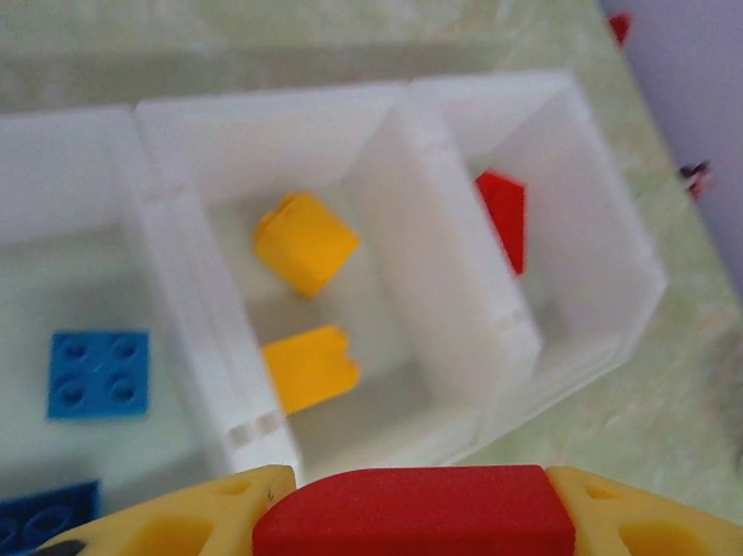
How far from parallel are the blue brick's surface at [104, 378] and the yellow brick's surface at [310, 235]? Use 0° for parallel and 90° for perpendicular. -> 4 degrees.
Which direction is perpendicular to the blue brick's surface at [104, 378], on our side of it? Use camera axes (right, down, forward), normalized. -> x=0.32, y=-0.31, z=-0.90
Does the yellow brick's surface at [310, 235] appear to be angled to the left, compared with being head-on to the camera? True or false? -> False.
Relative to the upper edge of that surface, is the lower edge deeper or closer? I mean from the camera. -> Closer.
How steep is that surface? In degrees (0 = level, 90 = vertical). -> 2 degrees.
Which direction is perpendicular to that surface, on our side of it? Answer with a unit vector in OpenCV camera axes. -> x=0.37, y=-0.29, z=-0.88
